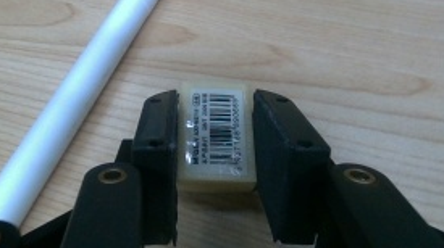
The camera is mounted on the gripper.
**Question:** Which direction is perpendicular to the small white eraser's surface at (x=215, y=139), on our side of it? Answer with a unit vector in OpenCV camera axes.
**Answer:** x=0.13, y=-0.41, z=-0.90

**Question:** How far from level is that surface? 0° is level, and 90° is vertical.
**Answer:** 5 degrees.

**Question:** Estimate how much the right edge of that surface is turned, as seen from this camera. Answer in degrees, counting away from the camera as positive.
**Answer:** 7

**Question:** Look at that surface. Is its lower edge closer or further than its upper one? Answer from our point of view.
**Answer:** Closer.

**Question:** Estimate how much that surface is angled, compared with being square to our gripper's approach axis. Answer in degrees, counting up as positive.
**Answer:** 45

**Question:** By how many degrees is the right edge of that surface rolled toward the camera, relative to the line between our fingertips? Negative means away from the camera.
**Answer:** -1

